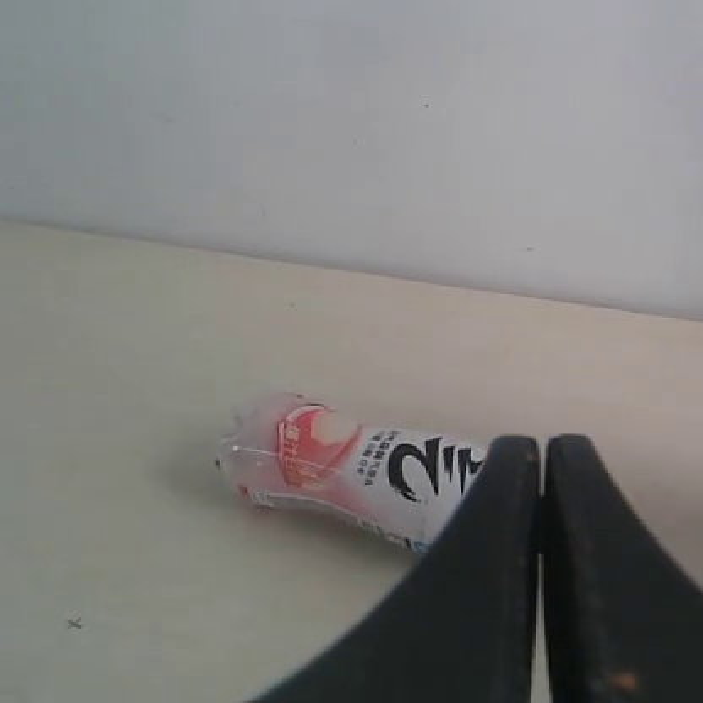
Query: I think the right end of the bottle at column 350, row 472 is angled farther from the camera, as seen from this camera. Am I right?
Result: no
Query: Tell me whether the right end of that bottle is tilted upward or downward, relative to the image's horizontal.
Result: downward
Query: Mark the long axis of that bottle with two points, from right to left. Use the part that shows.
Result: column 472, row 505 and column 223, row 438
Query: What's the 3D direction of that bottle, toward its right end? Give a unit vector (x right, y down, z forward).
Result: (0.83, 0.19, -0.52)
